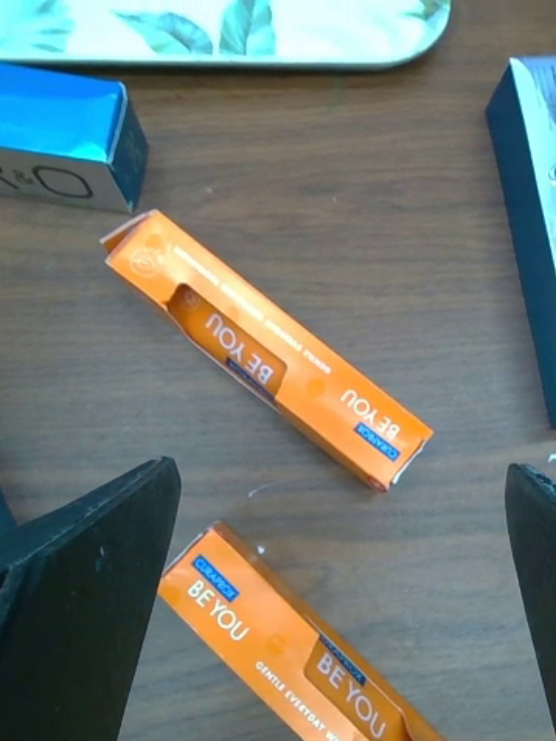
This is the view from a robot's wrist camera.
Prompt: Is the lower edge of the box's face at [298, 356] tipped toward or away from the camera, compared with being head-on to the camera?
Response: toward the camera

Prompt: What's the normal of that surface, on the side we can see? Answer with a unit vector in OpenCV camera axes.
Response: x=-0.05, y=-0.20, z=-0.98

